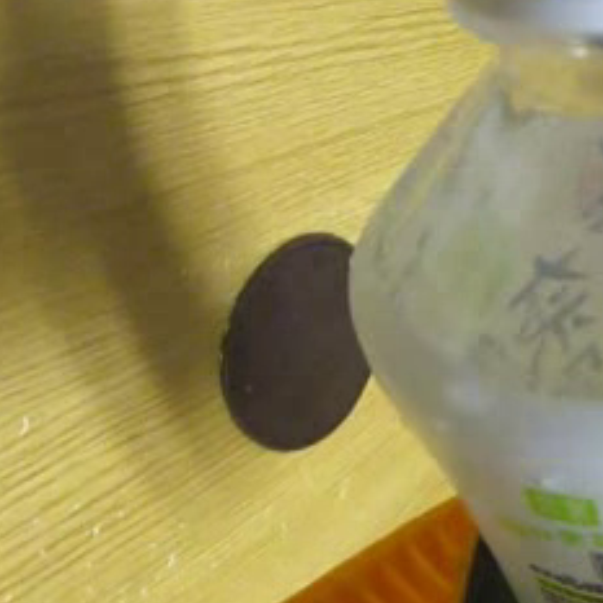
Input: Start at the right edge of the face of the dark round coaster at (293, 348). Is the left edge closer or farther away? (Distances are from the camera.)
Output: Closer.
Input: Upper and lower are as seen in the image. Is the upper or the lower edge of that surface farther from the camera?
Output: Lower.
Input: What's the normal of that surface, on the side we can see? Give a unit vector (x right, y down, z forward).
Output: [0.72, 0.16, -0.68]
